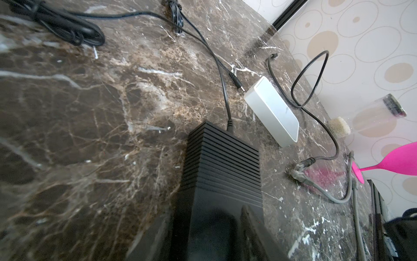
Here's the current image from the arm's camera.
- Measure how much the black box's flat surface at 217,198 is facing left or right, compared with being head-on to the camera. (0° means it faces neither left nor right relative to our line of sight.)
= Right by 38°.
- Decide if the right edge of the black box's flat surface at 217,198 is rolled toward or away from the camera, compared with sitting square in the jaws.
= Away from the camera.
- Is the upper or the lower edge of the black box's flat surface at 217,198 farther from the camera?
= The upper edge.
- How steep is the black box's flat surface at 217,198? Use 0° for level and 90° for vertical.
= 1°.
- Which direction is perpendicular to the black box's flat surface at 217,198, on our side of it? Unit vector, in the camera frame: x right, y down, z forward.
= [0.57, -0.43, -0.70]
